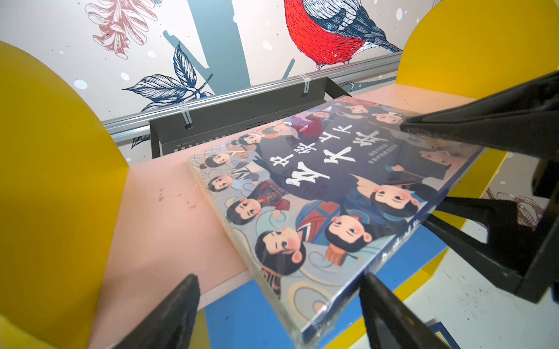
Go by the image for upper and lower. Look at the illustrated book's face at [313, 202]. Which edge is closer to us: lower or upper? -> Lower.
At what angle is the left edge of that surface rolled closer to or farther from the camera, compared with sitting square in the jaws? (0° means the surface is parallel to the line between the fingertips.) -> Farther by 8°.
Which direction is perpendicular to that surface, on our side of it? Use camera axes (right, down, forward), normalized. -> (-0.13, -0.82, -0.56)
